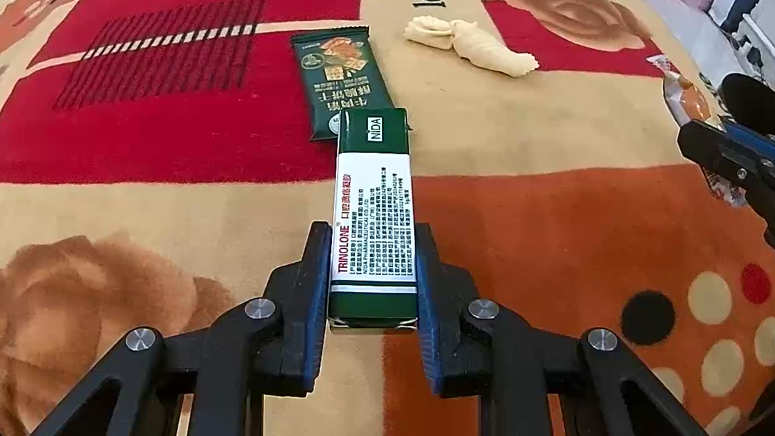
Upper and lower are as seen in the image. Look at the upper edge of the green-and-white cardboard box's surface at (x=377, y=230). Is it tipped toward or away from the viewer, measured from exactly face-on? away from the viewer
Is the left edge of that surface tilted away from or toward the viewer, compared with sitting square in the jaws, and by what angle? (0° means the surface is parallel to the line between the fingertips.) 1° toward the viewer
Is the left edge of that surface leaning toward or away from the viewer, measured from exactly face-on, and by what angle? 3° toward the viewer
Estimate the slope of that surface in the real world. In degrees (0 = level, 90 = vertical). 2°
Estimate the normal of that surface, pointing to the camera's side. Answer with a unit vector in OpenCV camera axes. [0.07, -0.47, -0.88]
